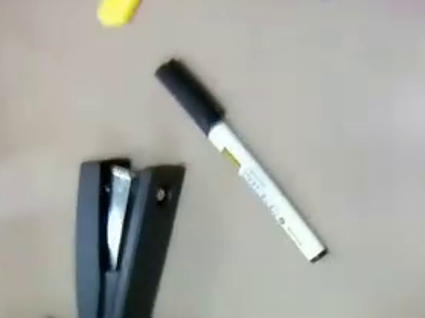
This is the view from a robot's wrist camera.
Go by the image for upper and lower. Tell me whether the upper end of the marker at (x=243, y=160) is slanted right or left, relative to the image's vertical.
Left
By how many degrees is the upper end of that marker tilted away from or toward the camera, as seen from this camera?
Away by 12°
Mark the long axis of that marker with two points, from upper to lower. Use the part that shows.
(x=163, y=64) and (x=317, y=259)
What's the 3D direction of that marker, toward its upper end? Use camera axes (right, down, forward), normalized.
(-0.59, -0.77, 0.23)
